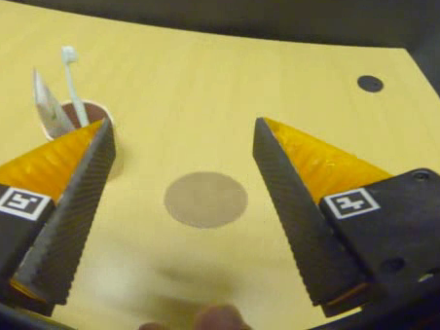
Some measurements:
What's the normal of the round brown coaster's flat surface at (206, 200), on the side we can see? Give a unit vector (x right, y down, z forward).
[0.10, -0.54, -0.84]
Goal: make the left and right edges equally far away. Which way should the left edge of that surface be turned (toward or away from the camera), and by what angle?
Turn it 5 degrees away from the camera
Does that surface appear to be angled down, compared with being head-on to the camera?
Nope
